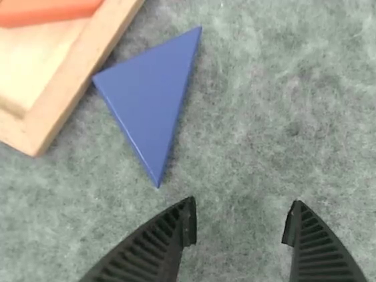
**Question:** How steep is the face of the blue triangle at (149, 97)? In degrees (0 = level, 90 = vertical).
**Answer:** 2°

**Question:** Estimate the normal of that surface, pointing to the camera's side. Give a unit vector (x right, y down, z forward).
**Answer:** [0.16, -0.04, -0.99]

